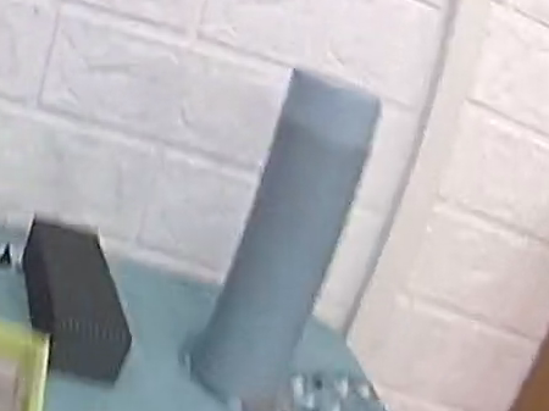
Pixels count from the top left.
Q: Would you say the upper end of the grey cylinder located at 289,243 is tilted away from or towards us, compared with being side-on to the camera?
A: towards us
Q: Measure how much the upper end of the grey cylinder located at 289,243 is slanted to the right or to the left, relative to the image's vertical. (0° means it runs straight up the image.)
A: to the right by 19 deg
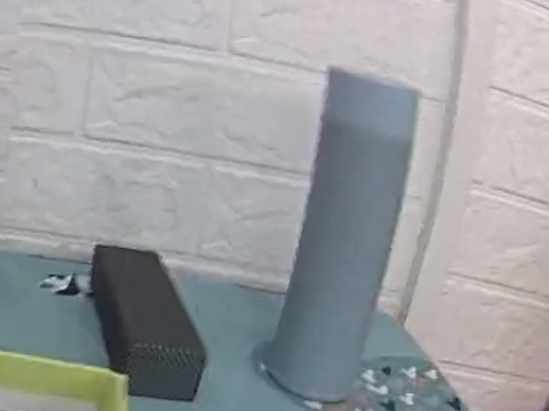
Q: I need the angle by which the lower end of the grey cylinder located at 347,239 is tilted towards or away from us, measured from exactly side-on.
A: away from us by 13 deg
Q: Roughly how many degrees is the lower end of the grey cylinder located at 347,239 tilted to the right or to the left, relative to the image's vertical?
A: to the left by 12 deg
